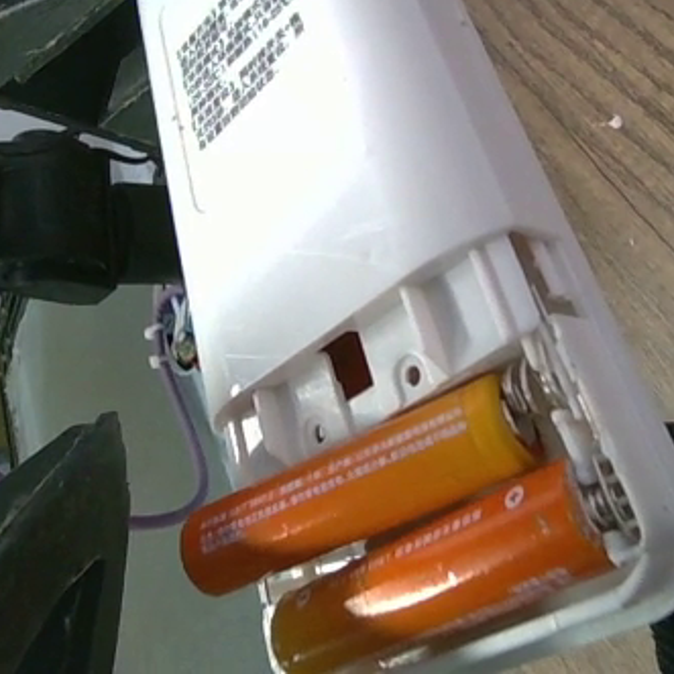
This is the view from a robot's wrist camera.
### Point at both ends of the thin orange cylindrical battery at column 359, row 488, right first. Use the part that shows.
column 522, row 416 and column 183, row 566

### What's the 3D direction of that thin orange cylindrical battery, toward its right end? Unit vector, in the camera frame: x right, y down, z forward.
[0.75, -0.40, -0.53]

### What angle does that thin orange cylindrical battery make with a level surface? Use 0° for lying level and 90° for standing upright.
20 deg

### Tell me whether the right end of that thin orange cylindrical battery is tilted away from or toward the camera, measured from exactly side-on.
toward the camera

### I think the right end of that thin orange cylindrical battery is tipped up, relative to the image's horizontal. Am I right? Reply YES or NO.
YES

